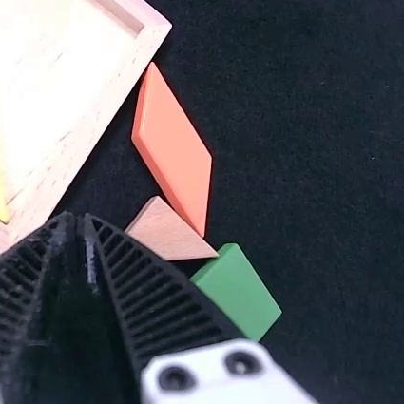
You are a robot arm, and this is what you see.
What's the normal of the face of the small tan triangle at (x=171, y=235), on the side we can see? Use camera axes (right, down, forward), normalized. x=0.51, y=-0.16, z=-0.84
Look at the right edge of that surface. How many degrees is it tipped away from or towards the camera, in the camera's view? Away from the camera by 27 deg
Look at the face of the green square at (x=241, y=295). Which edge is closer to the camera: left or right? The left edge
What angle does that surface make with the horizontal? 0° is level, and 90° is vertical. 1 deg
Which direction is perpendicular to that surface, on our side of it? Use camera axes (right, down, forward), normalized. x=0.54, y=-0.14, z=-0.83
